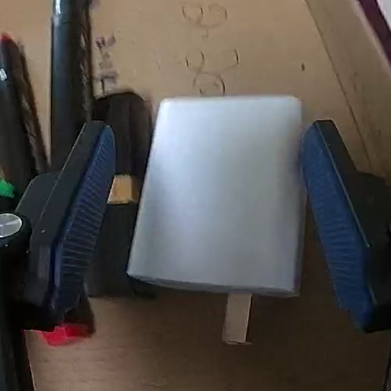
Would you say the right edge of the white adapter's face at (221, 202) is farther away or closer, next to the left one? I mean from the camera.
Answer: Closer
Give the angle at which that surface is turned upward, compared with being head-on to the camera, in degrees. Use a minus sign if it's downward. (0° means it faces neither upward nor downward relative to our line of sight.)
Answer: 13
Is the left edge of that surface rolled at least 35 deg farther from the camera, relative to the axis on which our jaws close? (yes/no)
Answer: No
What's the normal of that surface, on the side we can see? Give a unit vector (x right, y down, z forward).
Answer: (-0.27, -0.24, -0.93)
